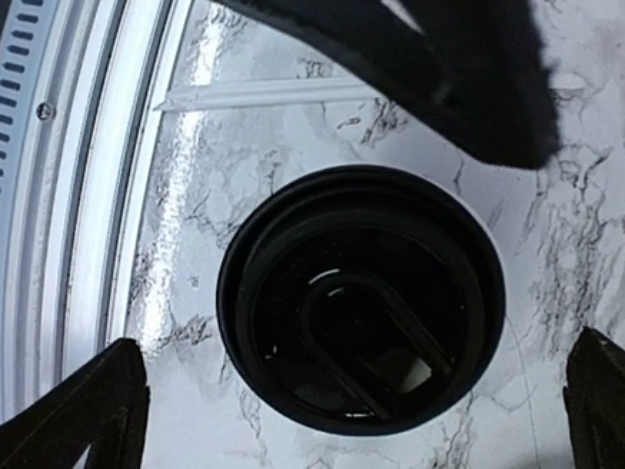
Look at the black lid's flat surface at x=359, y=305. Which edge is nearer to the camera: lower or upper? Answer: upper
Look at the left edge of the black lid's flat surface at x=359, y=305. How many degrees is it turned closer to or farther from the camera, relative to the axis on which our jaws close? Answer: farther by 2°
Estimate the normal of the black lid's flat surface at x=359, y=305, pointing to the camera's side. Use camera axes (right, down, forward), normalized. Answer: [-0.12, 0.19, -0.98]
